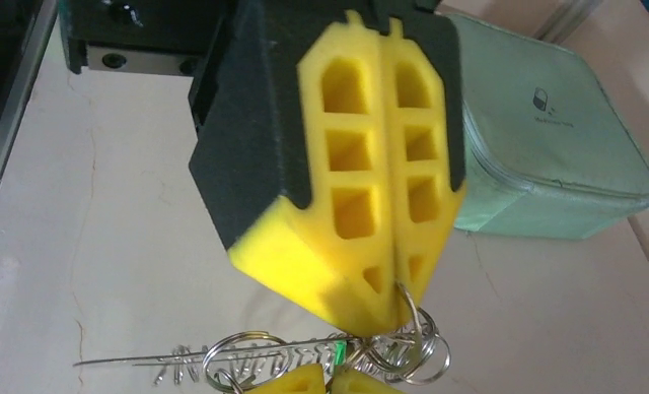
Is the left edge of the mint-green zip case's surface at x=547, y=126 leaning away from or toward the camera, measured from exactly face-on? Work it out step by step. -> Normal (right, down, forward): [0.37, -0.52, -0.77]
Result: toward
